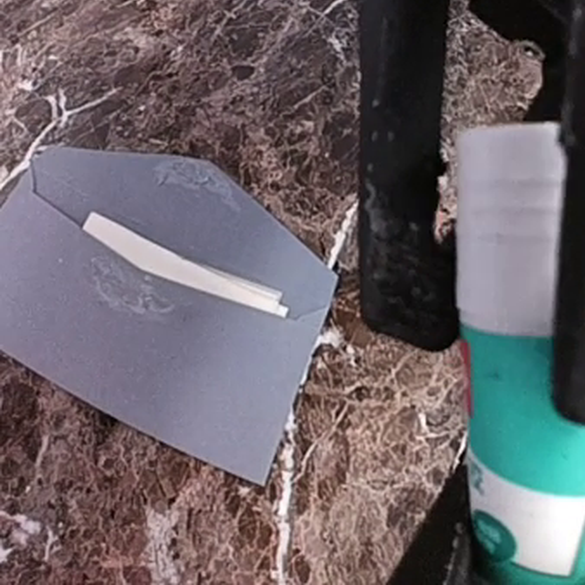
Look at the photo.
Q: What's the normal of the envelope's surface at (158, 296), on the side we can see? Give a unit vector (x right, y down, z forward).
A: x=0.01, y=-0.38, z=-0.92
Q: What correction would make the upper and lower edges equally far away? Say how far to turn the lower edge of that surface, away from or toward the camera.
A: turn it away from the camera by 22 degrees
